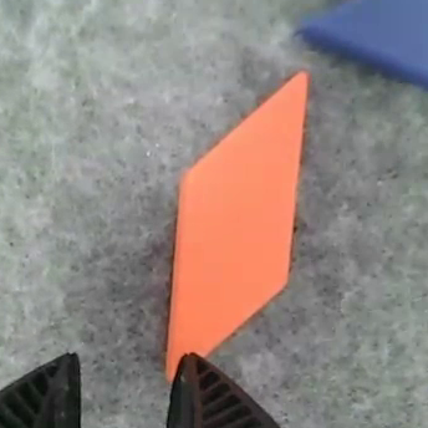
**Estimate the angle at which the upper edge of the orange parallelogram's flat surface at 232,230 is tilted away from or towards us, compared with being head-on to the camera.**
towards by 3 degrees

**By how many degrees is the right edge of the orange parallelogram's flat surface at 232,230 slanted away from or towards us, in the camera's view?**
away by 14 degrees

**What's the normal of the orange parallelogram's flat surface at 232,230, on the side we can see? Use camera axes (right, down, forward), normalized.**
x=0.21, y=0.02, z=-0.98

